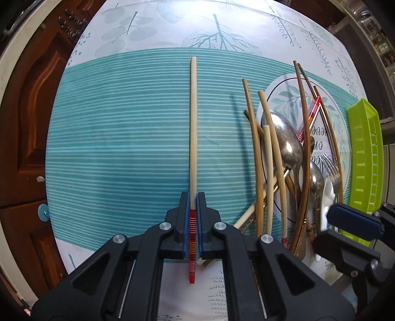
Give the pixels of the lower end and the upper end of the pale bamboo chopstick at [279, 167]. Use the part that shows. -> [283, 247] and [259, 90]
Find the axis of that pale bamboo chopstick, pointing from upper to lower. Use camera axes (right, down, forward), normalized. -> (0.24, 0.97, 0.06)
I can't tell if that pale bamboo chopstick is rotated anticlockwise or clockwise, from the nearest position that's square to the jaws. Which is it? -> Anticlockwise.
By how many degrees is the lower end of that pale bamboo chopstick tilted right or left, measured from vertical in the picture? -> 9 degrees right.
